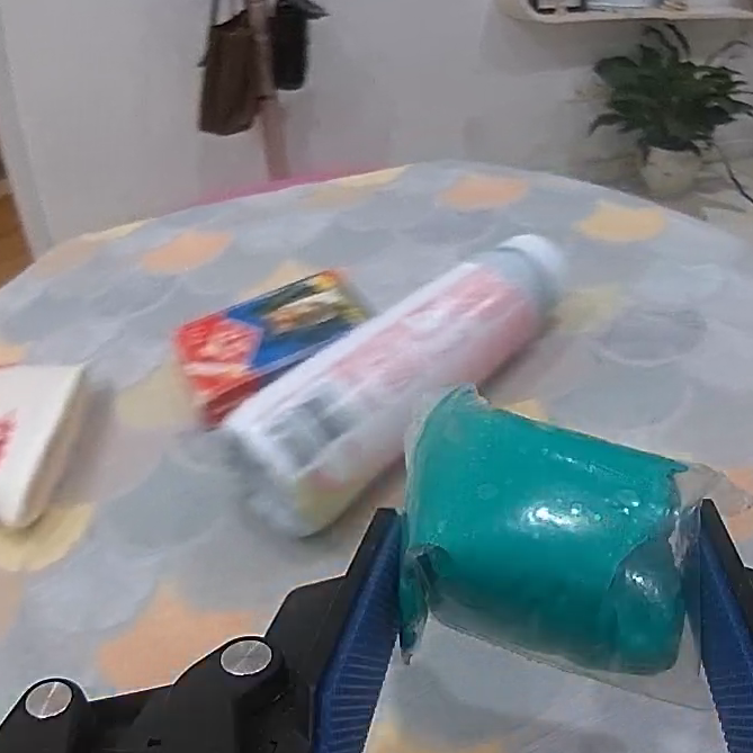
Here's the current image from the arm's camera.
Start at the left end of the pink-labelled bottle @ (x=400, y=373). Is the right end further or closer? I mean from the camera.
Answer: Further.
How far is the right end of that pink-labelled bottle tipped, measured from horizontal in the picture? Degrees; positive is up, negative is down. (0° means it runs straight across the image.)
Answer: 38
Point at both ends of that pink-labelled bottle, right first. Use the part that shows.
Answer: (x=559, y=249) and (x=244, y=499)
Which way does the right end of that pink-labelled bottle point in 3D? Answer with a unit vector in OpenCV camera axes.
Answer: x=0.68, y=-0.52, z=0.52
